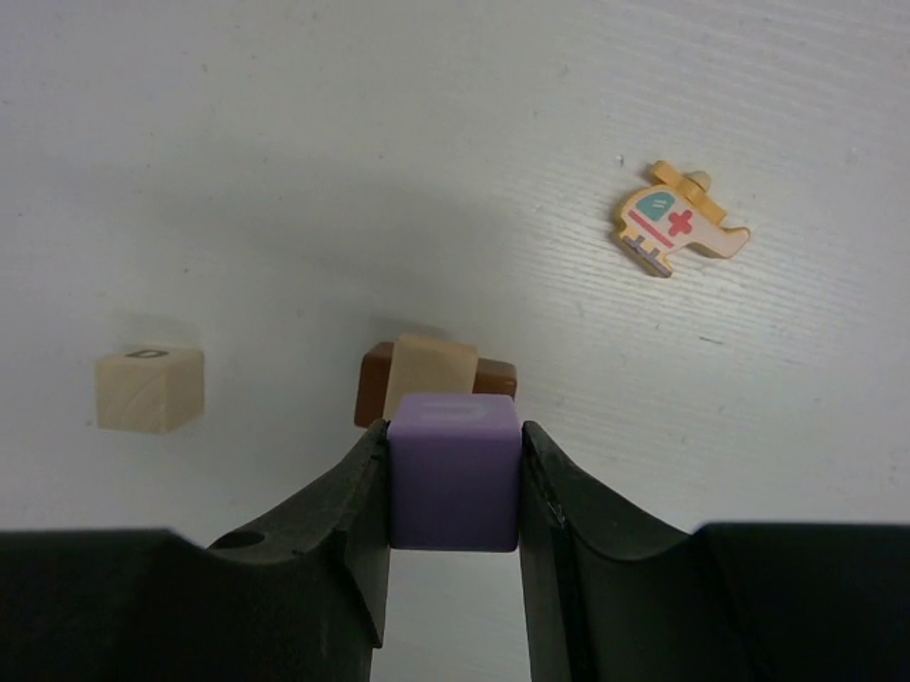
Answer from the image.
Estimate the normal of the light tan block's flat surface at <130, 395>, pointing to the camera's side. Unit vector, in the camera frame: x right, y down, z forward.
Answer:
[-0.05, 0.16, -0.99]
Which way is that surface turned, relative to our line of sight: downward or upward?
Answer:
downward
